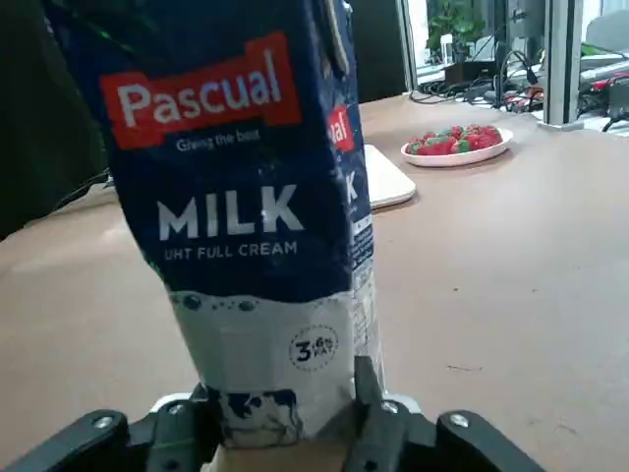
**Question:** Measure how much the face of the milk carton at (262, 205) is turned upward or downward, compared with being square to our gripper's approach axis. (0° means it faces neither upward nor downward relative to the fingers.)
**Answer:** 12 degrees down

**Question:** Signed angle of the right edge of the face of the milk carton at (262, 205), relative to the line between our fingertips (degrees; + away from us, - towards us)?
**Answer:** 0

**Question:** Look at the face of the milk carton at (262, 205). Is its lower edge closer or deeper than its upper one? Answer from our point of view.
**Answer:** deeper

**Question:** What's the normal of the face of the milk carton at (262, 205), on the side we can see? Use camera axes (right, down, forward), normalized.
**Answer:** (0.00, 0.31, -0.95)

